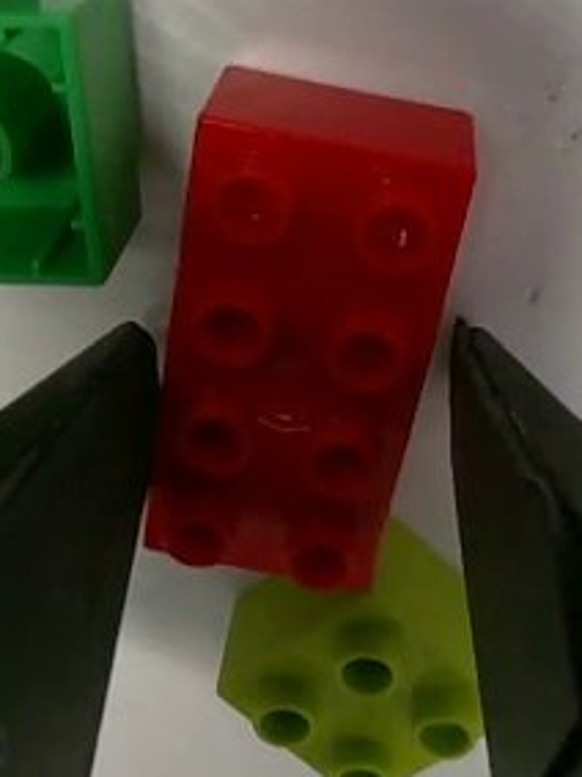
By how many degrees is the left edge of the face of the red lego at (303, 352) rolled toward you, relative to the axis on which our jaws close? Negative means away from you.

-3

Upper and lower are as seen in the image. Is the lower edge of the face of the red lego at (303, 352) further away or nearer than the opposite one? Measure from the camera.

further away

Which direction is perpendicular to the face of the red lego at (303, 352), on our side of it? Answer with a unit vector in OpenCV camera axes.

x=-0.11, y=0.57, z=-0.82

